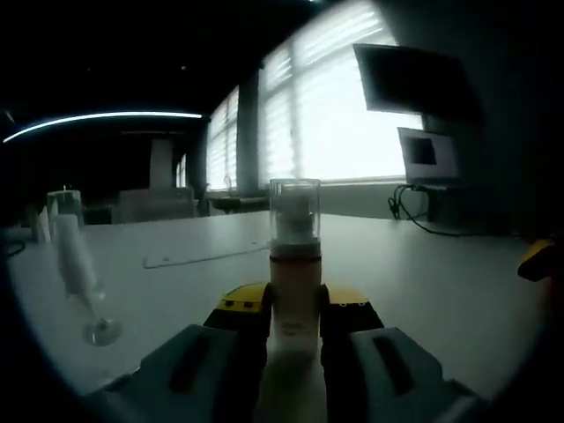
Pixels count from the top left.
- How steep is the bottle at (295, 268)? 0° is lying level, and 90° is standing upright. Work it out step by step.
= Ends: lower (297, 357); upper (291, 178)
Axis, upper to lower (right, down, forward): x=0.05, y=1.00, z=0.01
Up: x=-0.04, y=-0.99, z=-0.11
Result: 84 deg
